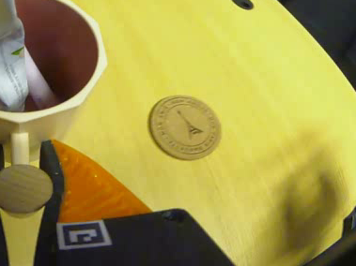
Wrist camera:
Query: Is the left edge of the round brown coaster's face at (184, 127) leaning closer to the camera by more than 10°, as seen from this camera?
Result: Yes.
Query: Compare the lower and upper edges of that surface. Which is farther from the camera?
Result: Upper.
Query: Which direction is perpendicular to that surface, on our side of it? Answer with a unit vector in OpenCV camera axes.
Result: (0.49, -0.37, -0.78)
